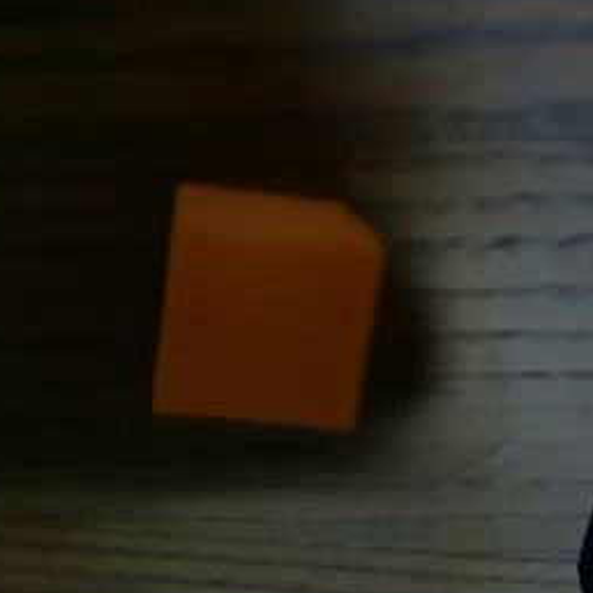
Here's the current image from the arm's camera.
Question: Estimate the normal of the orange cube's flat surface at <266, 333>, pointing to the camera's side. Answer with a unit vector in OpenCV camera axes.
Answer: [0.14, 0.30, -0.94]

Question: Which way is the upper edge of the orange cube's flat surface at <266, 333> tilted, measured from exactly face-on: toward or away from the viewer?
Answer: toward

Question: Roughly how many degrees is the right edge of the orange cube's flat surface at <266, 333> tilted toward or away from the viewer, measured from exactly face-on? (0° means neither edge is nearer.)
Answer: 6° away

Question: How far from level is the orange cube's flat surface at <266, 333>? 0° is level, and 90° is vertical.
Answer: 1°

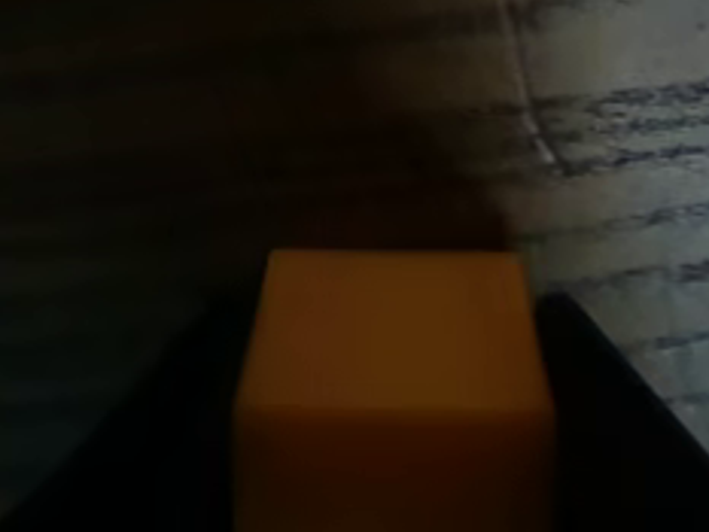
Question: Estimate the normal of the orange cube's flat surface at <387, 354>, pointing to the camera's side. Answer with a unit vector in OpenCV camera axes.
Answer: [0.02, -0.83, -0.56]

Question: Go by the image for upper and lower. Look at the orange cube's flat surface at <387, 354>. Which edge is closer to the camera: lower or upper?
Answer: lower

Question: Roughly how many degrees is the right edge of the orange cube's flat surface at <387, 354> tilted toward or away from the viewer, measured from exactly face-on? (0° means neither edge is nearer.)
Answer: 3° away

